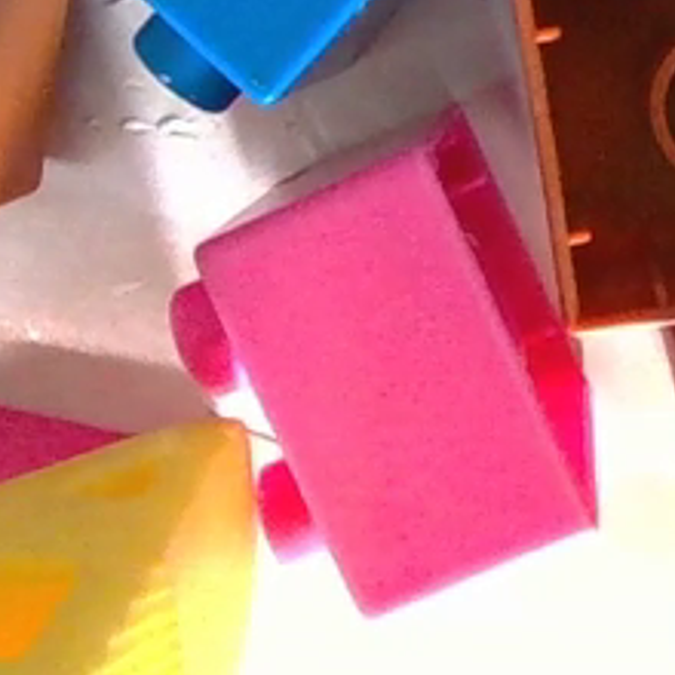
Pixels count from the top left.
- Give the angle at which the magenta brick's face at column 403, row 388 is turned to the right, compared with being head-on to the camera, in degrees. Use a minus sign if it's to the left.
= -6
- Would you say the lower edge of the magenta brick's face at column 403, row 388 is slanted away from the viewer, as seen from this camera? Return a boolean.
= True
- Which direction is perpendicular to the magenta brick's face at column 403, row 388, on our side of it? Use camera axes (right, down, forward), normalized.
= (-0.15, 0.31, -0.94)
